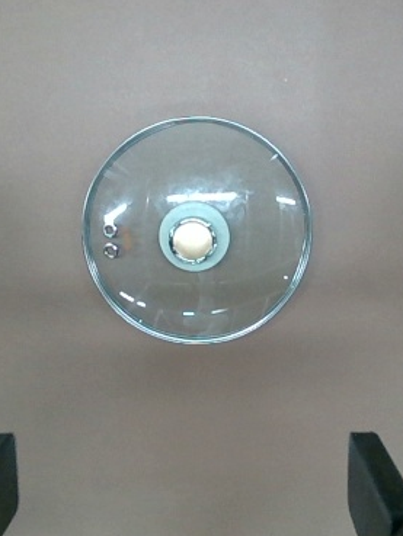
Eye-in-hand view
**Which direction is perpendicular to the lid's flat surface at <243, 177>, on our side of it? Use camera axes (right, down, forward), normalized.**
x=-0.03, y=0.18, z=-0.98

